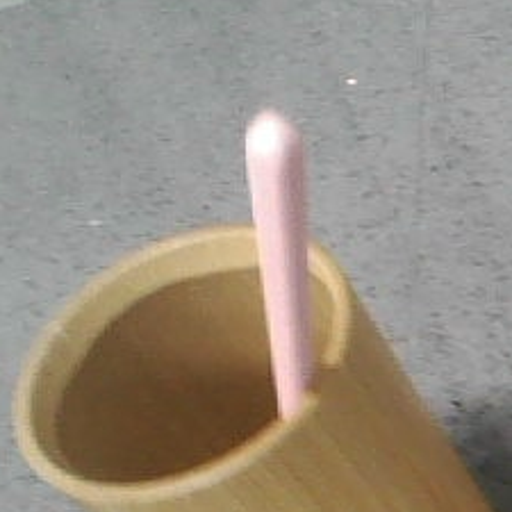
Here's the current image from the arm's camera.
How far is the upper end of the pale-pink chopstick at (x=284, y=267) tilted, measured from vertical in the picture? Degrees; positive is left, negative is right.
4
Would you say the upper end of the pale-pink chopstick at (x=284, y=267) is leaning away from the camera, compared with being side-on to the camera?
no
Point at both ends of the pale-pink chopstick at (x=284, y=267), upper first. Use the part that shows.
(x=272, y=110) and (x=295, y=416)
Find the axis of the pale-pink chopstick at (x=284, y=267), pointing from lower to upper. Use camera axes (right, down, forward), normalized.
[-0.04, -0.64, -0.76]
